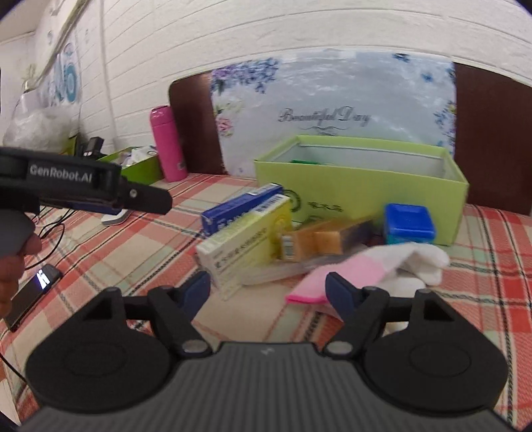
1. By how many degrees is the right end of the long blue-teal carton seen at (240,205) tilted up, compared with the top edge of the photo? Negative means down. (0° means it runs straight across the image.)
30
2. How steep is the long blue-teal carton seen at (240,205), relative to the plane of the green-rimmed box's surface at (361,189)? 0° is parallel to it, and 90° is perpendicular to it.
78°
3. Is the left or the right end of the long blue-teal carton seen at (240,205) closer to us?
The left end
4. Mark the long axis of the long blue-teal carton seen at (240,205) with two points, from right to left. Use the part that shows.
(280,183) and (201,228)
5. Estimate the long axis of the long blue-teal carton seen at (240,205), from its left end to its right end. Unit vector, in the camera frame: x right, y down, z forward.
[0.63, -0.42, 0.65]
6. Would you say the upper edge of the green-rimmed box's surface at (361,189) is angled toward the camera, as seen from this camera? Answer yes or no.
Yes
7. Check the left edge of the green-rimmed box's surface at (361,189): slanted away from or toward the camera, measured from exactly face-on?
Away from the camera
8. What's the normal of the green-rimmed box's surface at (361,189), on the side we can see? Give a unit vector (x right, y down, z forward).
[-0.47, 0.51, -0.72]
